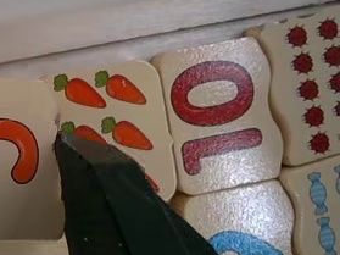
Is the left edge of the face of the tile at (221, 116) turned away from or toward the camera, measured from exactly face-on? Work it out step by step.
Normal (right, down, forward): [0.48, 0.05, -0.87]
Result: Toward.
